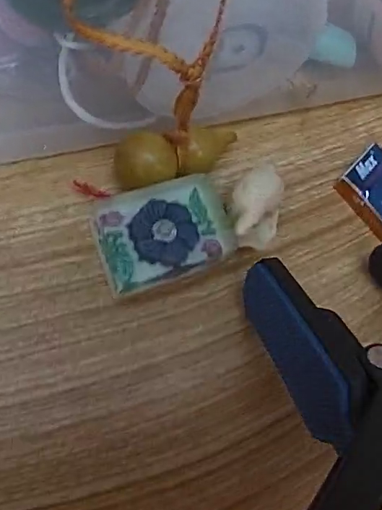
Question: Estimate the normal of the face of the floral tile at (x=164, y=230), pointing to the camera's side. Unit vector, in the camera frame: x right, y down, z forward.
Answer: x=0.29, y=-0.18, z=-0.94

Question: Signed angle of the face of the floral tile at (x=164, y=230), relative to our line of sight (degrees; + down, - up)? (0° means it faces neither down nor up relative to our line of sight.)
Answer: -14

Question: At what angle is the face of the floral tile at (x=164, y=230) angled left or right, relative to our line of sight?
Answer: 14° right.

